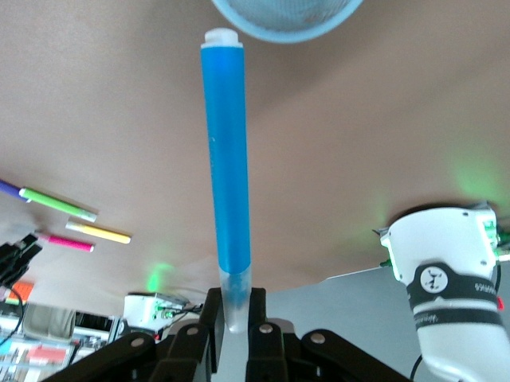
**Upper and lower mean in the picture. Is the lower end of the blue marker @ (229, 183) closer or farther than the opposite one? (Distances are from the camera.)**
farther

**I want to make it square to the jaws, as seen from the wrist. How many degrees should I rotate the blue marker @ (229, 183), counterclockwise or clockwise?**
0 degrees

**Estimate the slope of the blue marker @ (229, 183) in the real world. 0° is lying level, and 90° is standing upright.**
31 degrees

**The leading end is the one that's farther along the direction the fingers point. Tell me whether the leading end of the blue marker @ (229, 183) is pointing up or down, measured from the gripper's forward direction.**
down

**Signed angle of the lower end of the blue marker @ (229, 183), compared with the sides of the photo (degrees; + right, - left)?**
3

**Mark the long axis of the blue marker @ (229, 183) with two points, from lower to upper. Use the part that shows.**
(237, 332) and (222, 28)

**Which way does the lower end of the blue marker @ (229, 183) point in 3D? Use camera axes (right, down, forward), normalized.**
(0.01, 0.90, 0.44)

